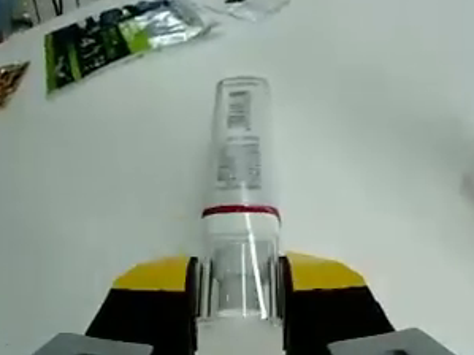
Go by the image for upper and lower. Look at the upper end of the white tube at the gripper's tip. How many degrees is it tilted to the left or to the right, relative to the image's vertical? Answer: 3 degrees right.
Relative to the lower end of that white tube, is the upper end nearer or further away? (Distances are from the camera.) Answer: Further away.
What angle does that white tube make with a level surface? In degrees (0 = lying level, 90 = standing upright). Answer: 0 degrees.
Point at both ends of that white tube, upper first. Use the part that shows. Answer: column 246, row 77 and column 234, row 319
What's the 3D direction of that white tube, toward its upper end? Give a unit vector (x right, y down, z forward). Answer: (0.05, -0.81, 0.58)
